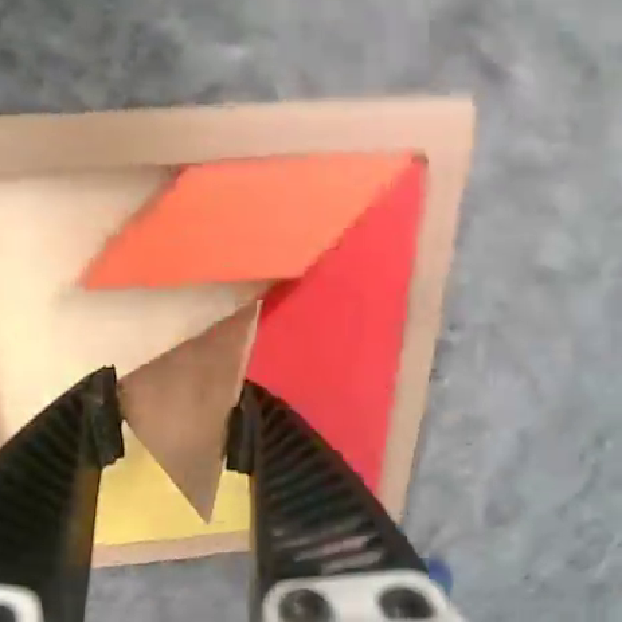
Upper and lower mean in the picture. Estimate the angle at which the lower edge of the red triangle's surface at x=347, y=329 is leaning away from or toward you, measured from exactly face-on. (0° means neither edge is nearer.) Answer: away from me by 29°
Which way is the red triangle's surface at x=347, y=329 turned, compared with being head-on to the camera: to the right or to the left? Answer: to the right
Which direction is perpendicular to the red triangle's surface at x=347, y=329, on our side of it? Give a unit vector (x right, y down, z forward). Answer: [0.31, 0.43, -0.85]
